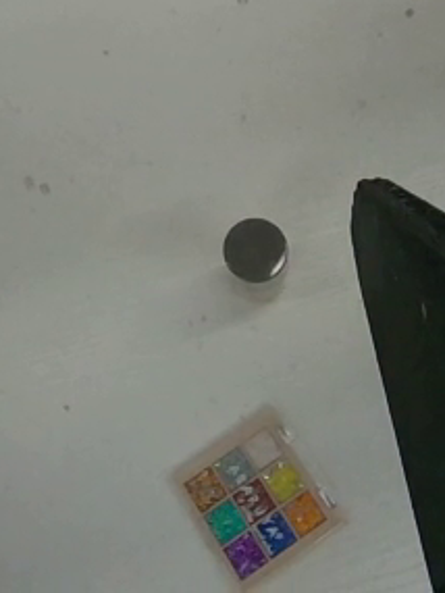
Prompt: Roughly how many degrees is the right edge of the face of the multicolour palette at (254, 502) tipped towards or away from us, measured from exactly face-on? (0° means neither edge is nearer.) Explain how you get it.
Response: Normal (right, down, forward): x=-0.04, y=-0.10, z=-0.99
Result: 0°

